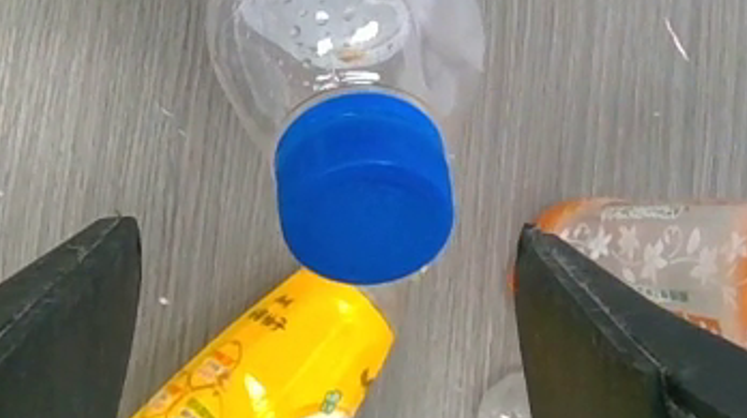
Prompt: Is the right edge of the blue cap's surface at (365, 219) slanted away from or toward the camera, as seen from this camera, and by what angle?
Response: away by 5°

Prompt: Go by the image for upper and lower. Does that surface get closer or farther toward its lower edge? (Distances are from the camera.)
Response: farther

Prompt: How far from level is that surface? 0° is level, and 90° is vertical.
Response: 37°

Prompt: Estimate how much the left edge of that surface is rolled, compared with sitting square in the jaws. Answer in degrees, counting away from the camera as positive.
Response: -3

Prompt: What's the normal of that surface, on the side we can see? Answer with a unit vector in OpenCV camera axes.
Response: (0.08, 0.54, -0.84)

